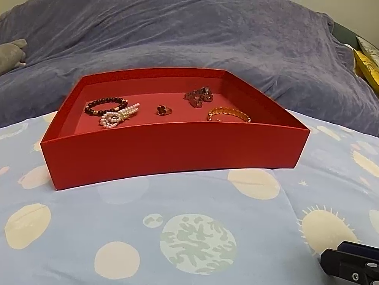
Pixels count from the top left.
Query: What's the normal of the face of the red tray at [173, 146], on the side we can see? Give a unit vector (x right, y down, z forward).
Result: x=0.24, y=0.50, z=-0.83
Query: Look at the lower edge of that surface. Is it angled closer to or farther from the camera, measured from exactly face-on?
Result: farther from the camera
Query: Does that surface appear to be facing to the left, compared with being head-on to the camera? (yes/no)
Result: no
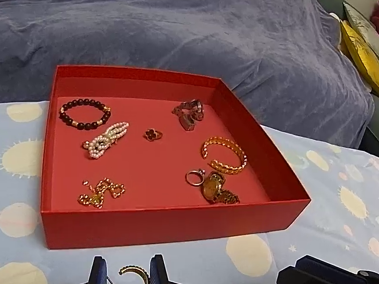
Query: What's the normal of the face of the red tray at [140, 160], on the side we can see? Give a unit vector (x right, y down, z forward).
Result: x=0.29, y=-0.76, z=-0.57
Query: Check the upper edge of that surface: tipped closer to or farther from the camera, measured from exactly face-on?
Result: farther from the camera
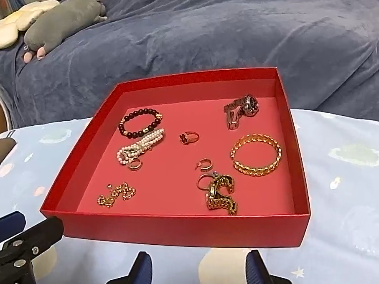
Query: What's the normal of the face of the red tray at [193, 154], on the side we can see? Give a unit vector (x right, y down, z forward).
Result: x=-0.19, y=-0.75, z=-0.63
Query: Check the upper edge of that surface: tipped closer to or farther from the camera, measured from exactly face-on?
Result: farther from the camera
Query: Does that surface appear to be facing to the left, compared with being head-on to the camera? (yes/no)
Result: yes
